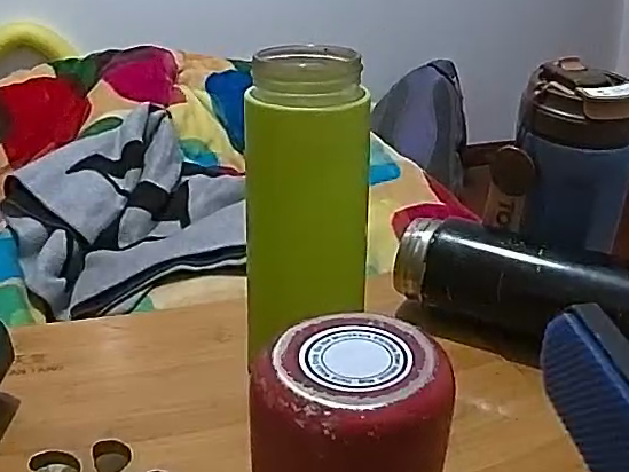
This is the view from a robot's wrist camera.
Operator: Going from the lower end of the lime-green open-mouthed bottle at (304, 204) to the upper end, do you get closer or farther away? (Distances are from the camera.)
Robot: Closer.
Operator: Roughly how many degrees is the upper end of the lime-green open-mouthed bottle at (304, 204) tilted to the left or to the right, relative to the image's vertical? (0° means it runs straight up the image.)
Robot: To the right by 2°.
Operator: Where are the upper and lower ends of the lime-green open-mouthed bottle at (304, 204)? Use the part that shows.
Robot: (310, 45) and (297, 363)
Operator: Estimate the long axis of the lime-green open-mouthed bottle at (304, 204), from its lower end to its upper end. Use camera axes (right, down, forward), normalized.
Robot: (0.04, -0.91, -0.42)
